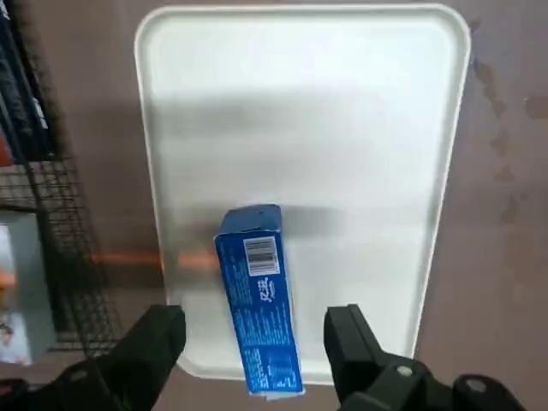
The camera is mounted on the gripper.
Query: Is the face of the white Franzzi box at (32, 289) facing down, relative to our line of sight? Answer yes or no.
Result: yes
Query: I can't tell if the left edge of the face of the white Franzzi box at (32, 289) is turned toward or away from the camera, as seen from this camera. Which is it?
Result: toward the camera
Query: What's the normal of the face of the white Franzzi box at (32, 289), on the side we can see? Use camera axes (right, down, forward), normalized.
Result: [0.99, 0.11, -0.07]
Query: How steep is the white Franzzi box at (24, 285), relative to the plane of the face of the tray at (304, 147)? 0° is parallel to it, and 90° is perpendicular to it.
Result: 4°
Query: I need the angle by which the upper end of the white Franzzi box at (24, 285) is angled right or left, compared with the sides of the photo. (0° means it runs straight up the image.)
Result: 6° left
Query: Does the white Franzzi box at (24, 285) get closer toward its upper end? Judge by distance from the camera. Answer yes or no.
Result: yes
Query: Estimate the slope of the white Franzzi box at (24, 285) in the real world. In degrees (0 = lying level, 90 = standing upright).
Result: 4°
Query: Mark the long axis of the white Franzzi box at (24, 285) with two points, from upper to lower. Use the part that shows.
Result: (15, 210) and (32, 362)
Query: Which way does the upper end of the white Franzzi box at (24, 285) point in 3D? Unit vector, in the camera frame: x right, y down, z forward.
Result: [0.11, -0.96, -0.27]
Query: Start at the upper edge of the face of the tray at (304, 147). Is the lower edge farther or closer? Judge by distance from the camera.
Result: farther
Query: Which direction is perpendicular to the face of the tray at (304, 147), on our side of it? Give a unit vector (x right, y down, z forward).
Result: [-0.07, 0.34, -0.94]
